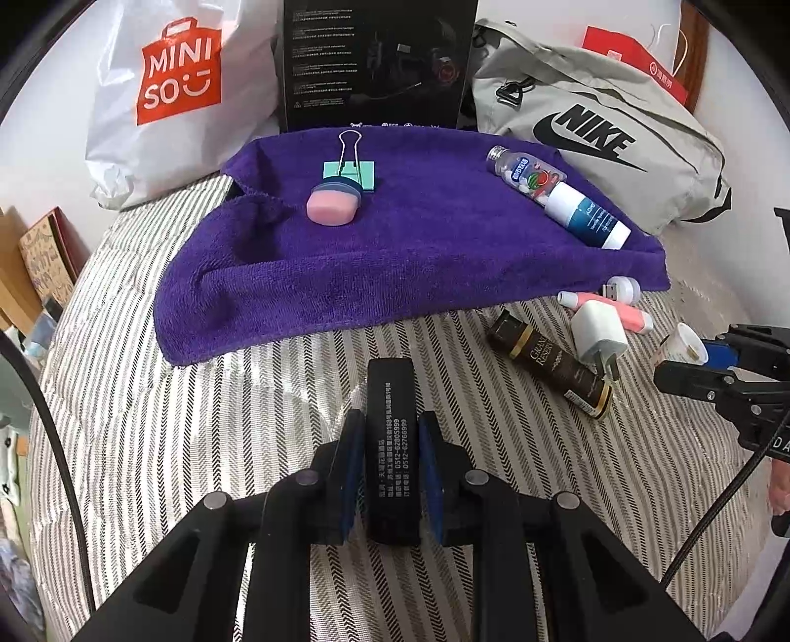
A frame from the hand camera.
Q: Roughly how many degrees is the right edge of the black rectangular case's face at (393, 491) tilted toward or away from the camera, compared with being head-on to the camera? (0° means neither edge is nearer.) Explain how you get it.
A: Normal (right, down, forward): x=0.07, y=-0.51, z=-0.86
Result: 4 degrees away
